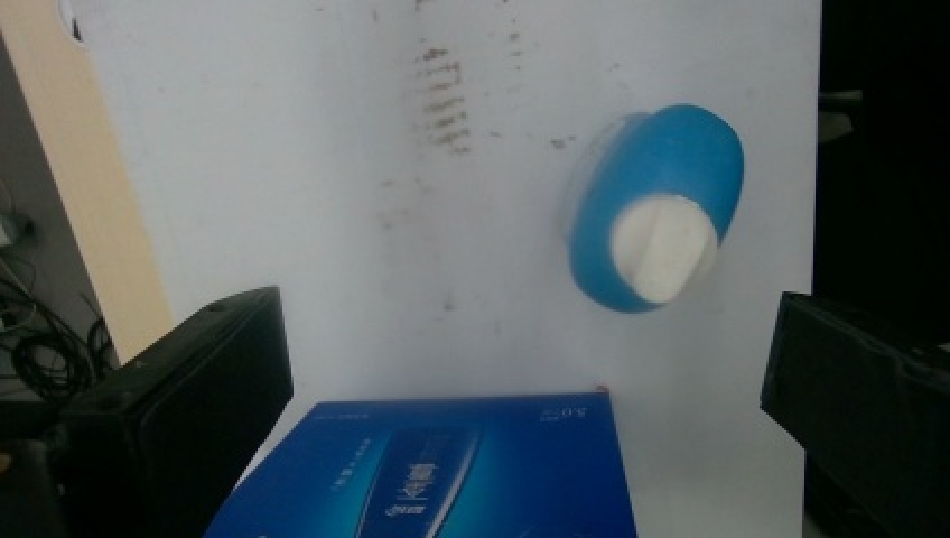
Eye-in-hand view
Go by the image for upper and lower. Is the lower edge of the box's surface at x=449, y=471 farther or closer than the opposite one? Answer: Closer
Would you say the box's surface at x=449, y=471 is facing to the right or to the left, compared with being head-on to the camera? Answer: Left
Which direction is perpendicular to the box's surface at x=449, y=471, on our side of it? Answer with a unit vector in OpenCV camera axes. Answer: x=-0.12, y=-0.96, z=-0.25
